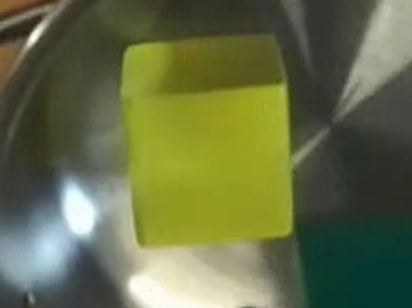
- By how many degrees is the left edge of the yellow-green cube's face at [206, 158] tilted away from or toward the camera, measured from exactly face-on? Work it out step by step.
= Normal (right, down, forward): (0.10, 0.42, -0.90)
Result: Toward the camera by 6 deg
